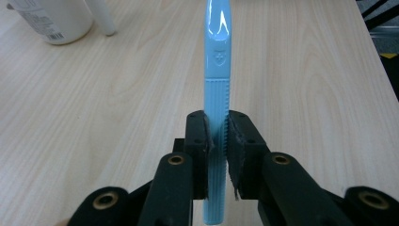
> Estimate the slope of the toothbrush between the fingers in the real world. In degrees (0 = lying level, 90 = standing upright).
51°
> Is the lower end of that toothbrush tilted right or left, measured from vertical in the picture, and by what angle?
0°
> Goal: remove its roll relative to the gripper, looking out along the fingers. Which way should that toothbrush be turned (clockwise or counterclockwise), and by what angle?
turn it clockwise by 2°
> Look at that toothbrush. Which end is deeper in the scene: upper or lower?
lower
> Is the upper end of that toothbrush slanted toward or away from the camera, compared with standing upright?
away
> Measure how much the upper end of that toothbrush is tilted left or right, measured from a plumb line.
right by 2°
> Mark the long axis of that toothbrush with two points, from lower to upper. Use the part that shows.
217,225 and 217,0
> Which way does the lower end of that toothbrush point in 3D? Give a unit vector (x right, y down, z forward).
x=0.03, y=0.95, z=0.31
